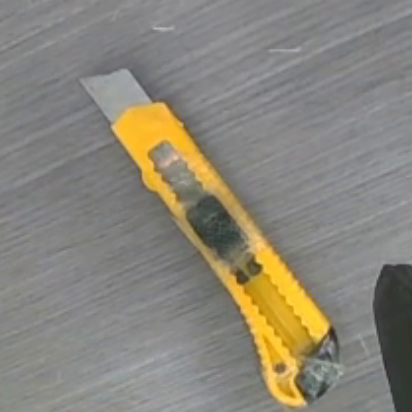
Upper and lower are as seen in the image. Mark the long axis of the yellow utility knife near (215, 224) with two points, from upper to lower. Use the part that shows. (102, 66) and (333, 387)
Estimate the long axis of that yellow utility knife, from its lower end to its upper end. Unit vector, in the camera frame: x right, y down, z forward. [-0.58, -0.81, 0.06]
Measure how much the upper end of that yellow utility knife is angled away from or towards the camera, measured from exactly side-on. 2 deg away
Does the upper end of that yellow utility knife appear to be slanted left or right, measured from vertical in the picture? left
